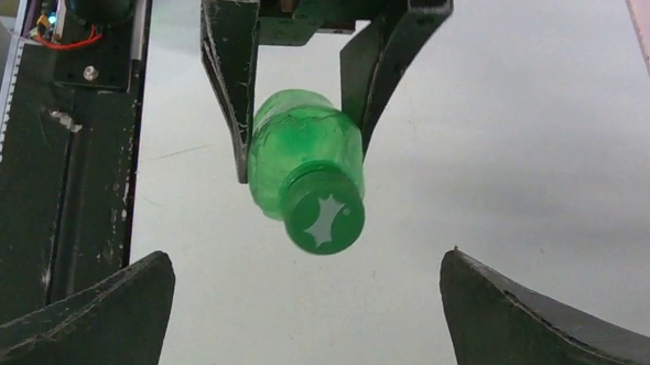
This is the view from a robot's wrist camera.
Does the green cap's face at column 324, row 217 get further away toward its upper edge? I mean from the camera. No
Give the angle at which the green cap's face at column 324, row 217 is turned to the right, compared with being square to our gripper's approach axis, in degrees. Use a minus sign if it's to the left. 5
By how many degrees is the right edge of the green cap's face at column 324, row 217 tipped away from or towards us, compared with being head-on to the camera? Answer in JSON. {"direction": "away", "degrees": 7}
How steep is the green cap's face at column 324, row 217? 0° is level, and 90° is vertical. 41 degrees
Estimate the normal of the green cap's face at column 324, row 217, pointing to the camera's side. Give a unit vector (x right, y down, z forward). [0.11, 0.32, -0.94]
